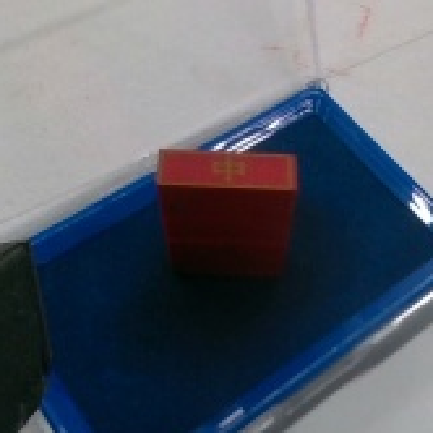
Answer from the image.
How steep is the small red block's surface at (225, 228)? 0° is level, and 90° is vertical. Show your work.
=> Normal (right, down, forward): [-0.06, 0.82, -0.57]
Up: [-0.02, -0.55, -0.83]
Result: 89 degrees
